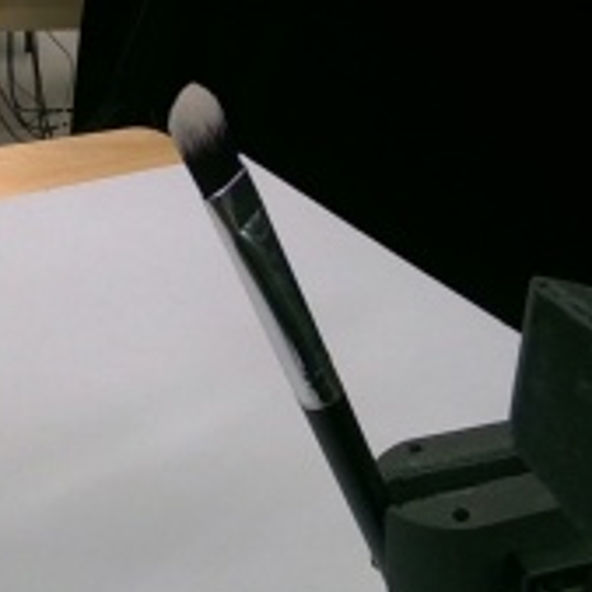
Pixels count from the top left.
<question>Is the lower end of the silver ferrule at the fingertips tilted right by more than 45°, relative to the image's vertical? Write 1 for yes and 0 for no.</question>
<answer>0</answer>
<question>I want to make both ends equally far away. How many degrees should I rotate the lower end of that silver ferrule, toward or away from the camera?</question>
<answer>Turn it toward the camera by 29°</answer>
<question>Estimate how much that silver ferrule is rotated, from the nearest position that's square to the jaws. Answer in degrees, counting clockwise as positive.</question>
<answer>-26</answer>
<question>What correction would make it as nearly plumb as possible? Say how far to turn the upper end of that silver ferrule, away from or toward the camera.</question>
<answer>Turn it away from the camera by 8°</answer>
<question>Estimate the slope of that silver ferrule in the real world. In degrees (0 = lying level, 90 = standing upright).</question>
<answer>50°</answer>
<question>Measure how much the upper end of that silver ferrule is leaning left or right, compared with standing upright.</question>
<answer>Left by 40°</answer>
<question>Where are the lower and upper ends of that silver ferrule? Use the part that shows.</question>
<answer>column 327, row 406 and column 222, row 179</answer>
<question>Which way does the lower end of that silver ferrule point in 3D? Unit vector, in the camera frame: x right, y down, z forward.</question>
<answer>(0.35, 0.80, 0.49)</answer>
